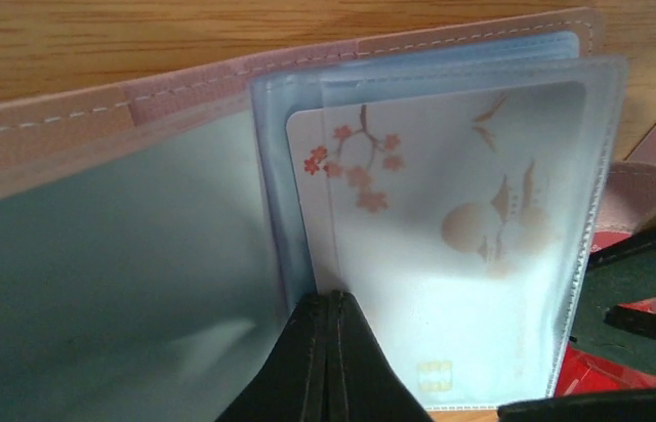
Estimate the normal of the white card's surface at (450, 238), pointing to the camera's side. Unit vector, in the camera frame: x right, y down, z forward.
[0.01, 0.49, -0.87]
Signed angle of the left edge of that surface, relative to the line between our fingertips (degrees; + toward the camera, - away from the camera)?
1
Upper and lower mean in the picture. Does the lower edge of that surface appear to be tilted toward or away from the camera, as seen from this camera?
Away.
